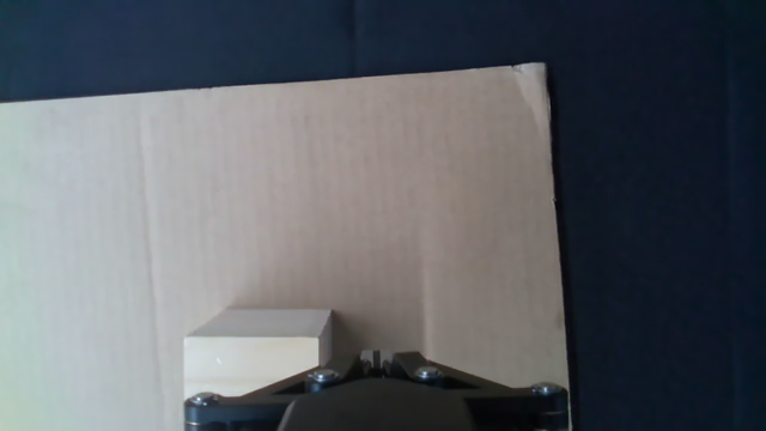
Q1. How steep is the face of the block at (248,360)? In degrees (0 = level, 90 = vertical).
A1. 0°

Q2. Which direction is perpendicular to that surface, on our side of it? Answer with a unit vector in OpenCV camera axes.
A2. (0.00, 0.02, -1.00)

